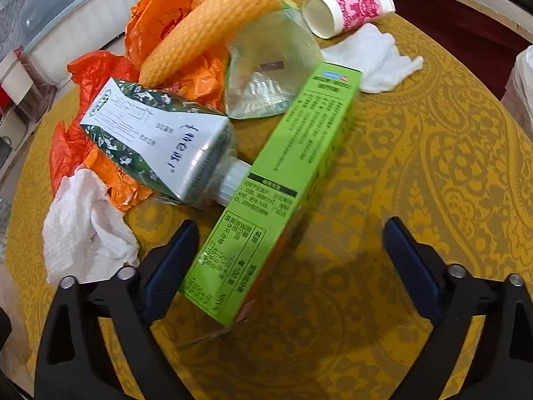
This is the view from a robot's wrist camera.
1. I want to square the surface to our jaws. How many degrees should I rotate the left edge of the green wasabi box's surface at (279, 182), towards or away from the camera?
Turn it towards the camera by 6 degrees
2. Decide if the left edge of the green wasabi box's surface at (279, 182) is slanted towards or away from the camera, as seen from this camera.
Away from the camera
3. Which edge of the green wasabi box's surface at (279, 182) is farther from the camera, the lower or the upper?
The upper edge
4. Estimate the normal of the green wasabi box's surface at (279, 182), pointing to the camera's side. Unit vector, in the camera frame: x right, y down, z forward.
[-0.20, -0.34, -0.92]
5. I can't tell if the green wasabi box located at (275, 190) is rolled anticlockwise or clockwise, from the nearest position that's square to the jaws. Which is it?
Clockwise
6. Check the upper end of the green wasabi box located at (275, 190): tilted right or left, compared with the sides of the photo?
Right
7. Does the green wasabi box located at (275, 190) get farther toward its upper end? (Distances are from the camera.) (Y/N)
Y
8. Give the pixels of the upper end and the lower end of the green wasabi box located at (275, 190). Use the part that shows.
(347, 64) and (203, 315)
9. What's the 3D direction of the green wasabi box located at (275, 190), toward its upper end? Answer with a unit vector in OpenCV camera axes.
[0.49, -0.85, 0.20]
